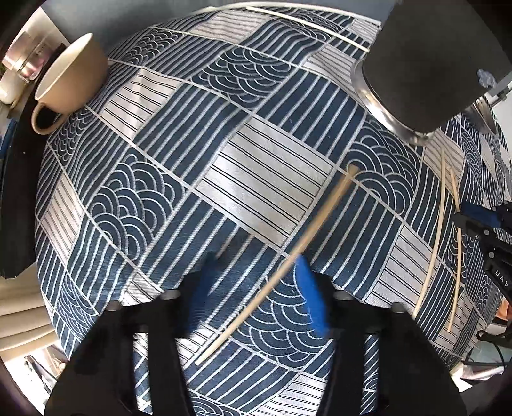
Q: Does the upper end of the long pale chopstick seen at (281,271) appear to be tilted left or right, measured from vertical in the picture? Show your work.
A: Ends: upper (355,165); lower (195,364)
Result: right
